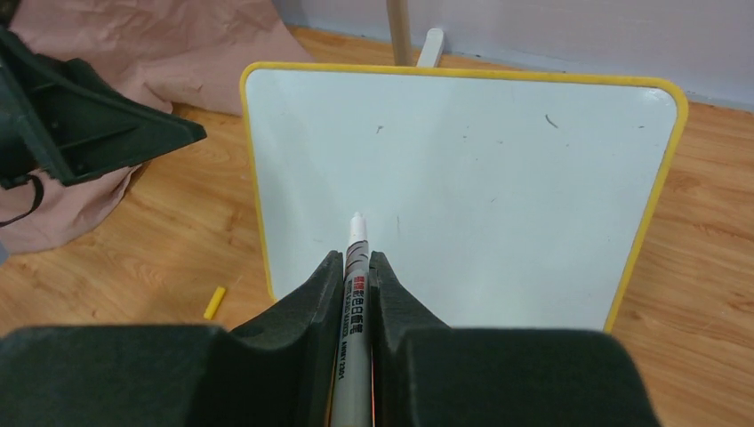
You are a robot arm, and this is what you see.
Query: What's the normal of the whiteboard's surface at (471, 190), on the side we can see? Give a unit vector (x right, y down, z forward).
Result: [-0.31, 0.38, -0.87]
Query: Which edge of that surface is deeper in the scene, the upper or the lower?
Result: The lower edge
